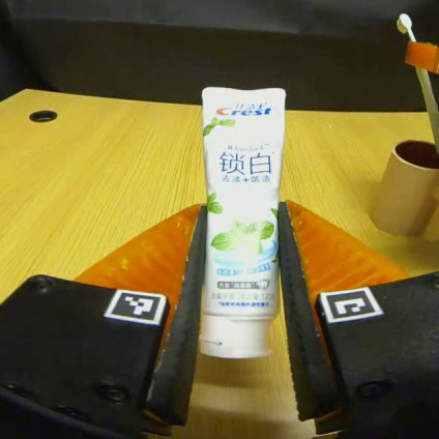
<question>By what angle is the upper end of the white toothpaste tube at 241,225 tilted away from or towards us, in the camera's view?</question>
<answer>3 degrees towards</answer>
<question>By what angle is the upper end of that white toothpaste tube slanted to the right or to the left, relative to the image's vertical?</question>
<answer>0 degrees</answer>
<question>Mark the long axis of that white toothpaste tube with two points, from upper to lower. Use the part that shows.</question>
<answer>242,87 and 241,358</answer>
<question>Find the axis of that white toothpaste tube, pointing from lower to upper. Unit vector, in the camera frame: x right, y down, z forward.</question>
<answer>[0.02, -1.00, -0.02]</answer>
